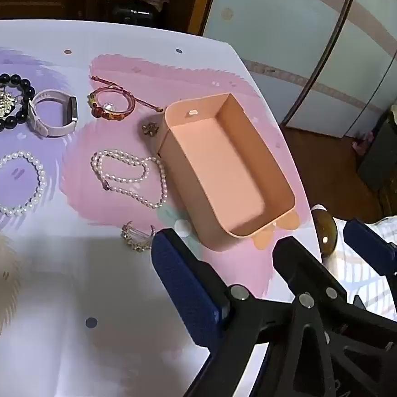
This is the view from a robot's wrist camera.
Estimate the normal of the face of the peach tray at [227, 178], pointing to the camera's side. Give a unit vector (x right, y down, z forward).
x=0.41, y=-0.44, z=-0.80
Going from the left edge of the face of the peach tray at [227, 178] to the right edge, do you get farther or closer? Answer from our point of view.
farther
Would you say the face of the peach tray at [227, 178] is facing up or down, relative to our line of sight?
up
